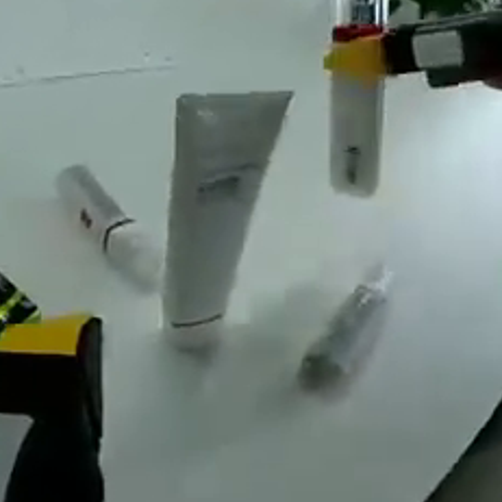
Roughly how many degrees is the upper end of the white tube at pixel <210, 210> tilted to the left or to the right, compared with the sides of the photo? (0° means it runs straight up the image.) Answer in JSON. {"direction": "right", "degrees": 11}
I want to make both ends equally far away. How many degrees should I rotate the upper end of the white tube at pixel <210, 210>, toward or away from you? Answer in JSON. {"turn": "away", "degrees": 43}
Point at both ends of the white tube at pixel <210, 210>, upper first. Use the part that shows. <238, 77> and <188, 342>
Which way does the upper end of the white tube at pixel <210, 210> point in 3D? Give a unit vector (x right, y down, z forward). [0.19, -0.71, -0.68]
